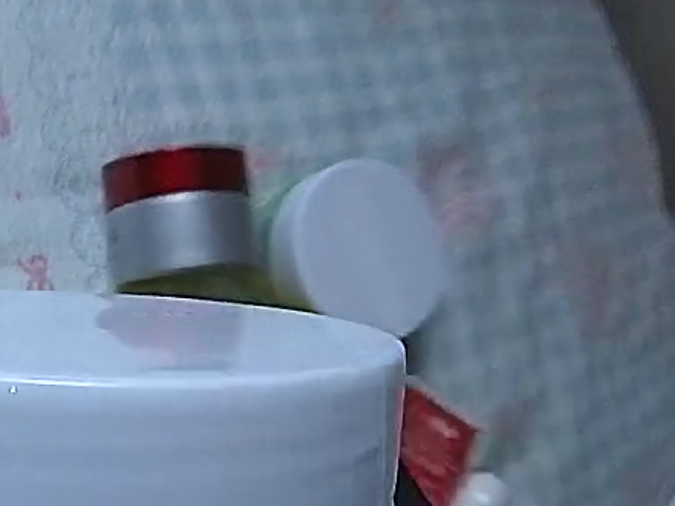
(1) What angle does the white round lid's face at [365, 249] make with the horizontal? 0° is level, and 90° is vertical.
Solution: 5 degrees.
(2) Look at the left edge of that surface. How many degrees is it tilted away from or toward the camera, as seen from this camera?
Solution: 43 degrees toward.
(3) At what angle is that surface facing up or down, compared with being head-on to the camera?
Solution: 14 degrees up.
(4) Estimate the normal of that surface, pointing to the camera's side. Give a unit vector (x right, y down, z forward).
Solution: (0.65, -0.17, -0.74)
